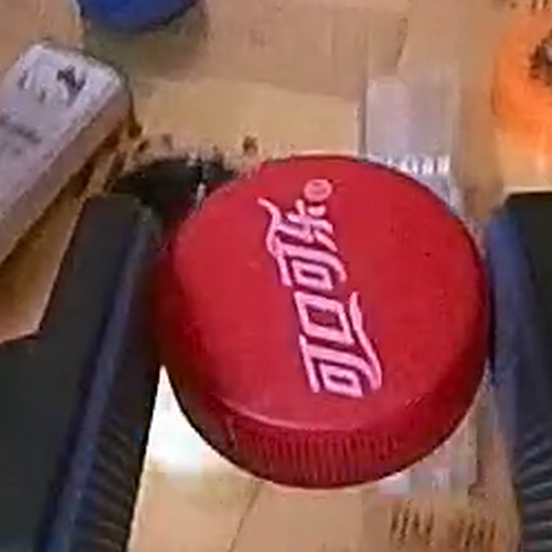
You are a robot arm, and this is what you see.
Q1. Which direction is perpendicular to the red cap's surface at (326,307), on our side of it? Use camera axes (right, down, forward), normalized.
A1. (0.01, -0.44, -0.90)

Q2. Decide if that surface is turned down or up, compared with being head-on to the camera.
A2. up

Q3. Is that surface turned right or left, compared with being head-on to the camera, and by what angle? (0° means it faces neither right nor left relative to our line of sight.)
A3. 3 degrees right

